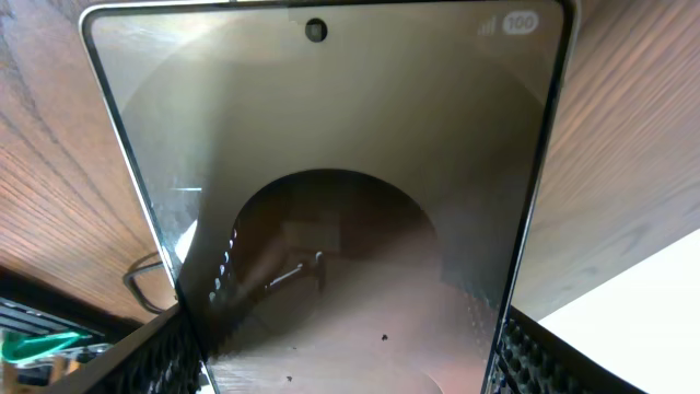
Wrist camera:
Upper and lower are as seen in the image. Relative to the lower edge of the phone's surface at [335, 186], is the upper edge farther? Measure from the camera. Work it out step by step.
Normal (right, down, forward): x=-0.04, y=0.42, z=-0.90
Result: No
